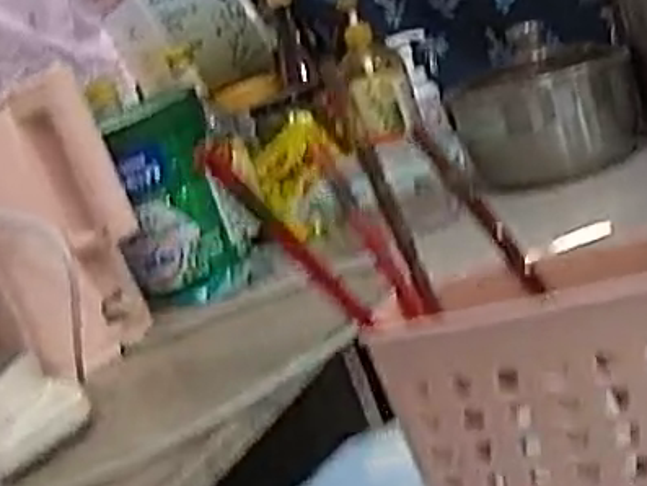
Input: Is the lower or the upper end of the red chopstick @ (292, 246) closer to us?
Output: Upper.
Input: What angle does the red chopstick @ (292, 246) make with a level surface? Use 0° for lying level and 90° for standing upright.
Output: 68°.
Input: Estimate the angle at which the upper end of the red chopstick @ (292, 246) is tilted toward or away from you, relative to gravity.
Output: 5° toward.
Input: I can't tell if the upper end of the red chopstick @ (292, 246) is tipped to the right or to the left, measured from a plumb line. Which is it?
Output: Left.
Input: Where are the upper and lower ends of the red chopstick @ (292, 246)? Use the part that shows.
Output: (213, 165) and (371, 327)
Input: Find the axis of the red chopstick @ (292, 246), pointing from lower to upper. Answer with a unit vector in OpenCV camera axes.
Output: [-0.66, -0.70, -0.28]
